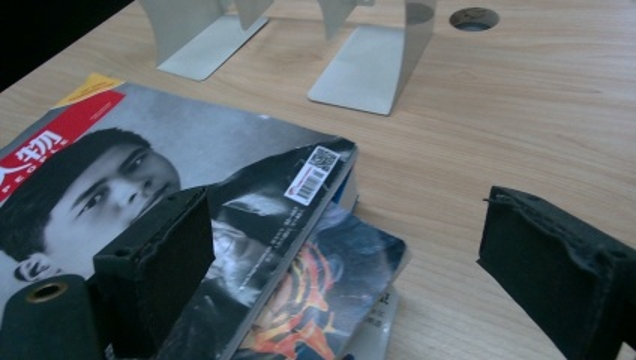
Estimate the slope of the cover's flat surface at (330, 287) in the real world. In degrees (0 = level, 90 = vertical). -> 2 degrees.
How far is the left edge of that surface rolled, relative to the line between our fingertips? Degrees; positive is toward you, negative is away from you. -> -10
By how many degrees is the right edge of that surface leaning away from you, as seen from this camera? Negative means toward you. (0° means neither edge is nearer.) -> -8
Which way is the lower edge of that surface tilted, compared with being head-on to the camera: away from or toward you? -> Toward.
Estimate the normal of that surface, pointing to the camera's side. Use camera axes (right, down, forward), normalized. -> [-0.16, -0.62, -0.77]
